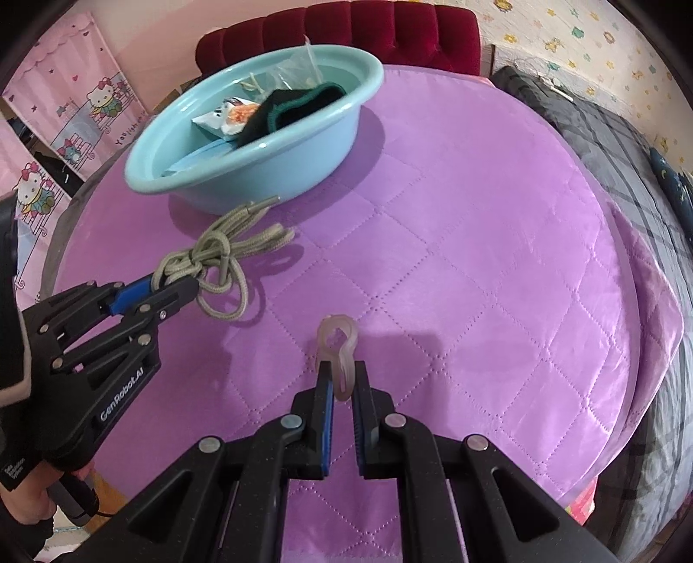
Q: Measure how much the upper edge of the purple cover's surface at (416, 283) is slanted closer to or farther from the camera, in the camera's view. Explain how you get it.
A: Normal (right, down, forward): x=-0.15, y=-0.41, z=-0.90
Result: Farther by 24 degrees.
